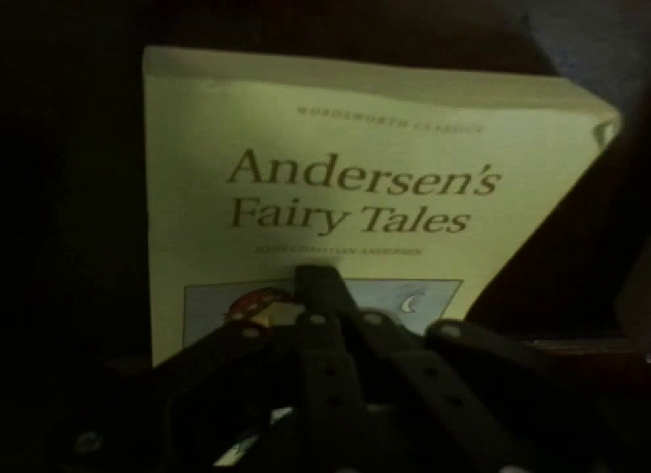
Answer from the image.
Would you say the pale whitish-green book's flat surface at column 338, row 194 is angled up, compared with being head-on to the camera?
No.
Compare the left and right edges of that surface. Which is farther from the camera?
Right.
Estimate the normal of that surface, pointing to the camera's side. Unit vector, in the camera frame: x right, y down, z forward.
(0.19, 0.68, -0.71)
